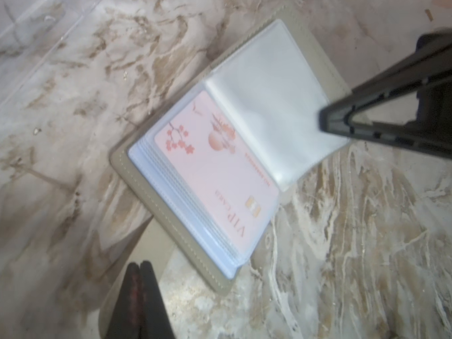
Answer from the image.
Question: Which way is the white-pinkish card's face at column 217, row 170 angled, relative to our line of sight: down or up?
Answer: up

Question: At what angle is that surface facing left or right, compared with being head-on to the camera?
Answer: right by 42°

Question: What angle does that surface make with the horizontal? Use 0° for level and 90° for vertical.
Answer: 2°

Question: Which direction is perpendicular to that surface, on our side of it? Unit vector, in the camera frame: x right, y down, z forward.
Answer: (0.68, -0.14, -0.72)

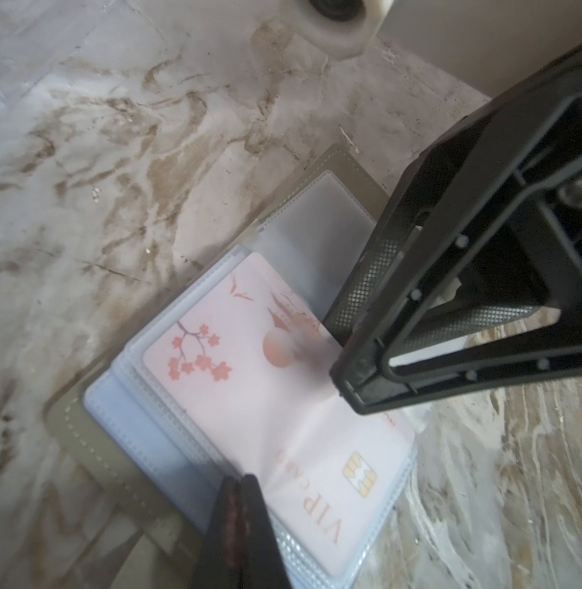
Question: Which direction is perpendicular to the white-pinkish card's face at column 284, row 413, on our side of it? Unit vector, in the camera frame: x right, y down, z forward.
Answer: (0.46, -0.37, -0.81)

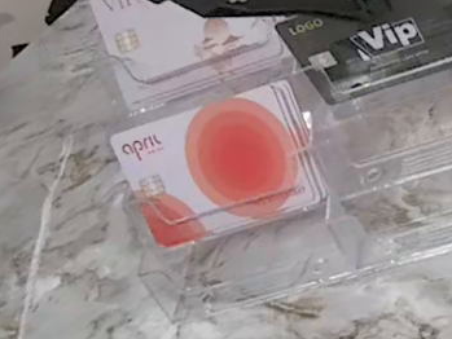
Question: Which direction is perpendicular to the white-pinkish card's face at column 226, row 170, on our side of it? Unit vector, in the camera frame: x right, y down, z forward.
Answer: (-0.40, 0.26, -0.88)

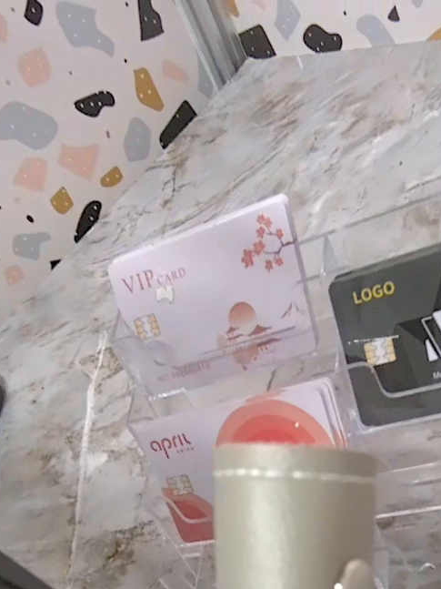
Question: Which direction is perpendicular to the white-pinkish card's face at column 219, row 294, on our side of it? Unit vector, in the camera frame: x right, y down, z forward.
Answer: (-0.42, 0.06, -0.91)

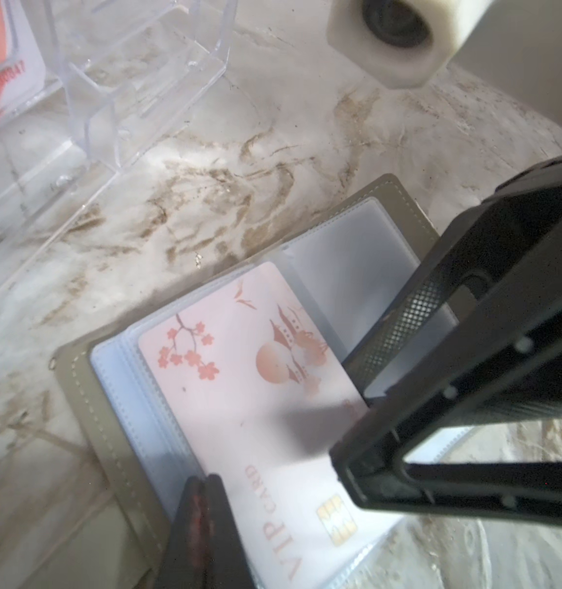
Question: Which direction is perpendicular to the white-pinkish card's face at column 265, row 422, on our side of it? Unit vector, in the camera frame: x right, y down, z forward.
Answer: (0.33, -0.31, -0.89)

